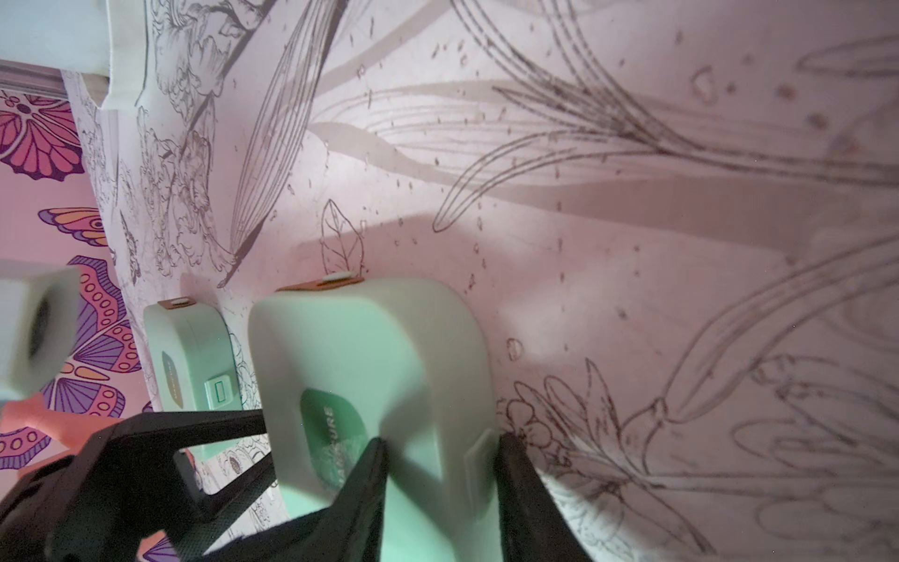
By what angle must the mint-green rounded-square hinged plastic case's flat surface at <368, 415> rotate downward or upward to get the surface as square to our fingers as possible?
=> turn it downward by 14°
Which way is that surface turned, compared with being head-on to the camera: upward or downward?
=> downward
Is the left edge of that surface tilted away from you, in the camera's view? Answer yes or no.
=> yes
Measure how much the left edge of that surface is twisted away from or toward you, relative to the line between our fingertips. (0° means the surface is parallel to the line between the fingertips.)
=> away from me by 36°
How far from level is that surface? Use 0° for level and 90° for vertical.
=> 0°
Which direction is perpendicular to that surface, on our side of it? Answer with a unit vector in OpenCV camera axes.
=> x=-0.58, y=0.19, z=-0.79
